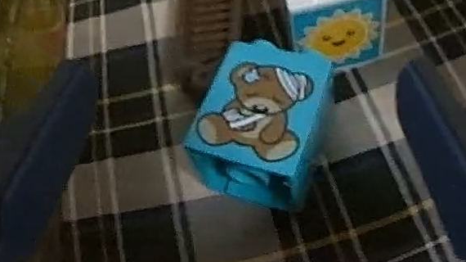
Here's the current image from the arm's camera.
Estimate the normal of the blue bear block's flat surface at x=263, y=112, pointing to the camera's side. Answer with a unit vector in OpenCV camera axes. [-0.16, -0.47, -0.87]
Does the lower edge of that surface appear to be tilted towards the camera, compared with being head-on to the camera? yes
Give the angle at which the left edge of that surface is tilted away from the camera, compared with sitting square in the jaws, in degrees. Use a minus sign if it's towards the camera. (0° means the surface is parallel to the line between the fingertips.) 9
